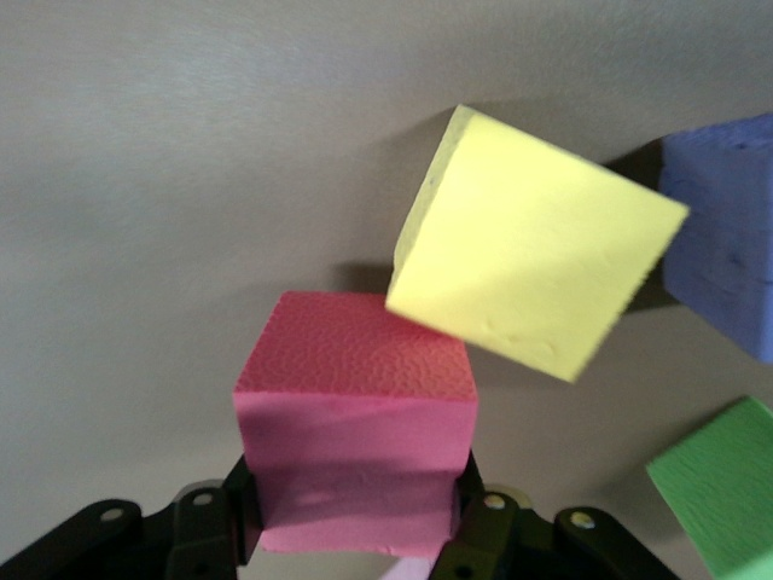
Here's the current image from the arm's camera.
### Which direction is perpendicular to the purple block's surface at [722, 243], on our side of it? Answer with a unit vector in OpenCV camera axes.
x=-0.97, y=0.20, z=0.12

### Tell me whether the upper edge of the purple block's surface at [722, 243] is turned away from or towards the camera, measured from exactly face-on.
towards the camera

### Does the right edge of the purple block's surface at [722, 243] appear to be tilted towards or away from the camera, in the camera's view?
towards the camera

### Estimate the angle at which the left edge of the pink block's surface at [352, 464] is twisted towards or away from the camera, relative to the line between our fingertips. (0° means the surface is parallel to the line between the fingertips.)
away from the camera by 1°

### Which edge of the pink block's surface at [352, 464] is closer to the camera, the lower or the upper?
the upper edge

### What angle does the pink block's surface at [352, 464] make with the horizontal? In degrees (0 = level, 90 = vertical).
3°

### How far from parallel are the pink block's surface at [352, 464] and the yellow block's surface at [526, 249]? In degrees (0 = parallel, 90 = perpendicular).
3°

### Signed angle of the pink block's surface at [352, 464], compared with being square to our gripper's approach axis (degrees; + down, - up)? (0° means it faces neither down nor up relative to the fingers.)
21

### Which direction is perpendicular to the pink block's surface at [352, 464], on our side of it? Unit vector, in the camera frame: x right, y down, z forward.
x=-0.02, y=0.43, z=-0.90

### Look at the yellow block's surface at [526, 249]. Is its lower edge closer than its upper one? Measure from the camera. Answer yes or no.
no

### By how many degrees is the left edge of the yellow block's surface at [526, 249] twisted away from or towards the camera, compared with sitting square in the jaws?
away from the camera by 3°

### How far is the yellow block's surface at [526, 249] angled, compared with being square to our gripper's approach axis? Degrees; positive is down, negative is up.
19

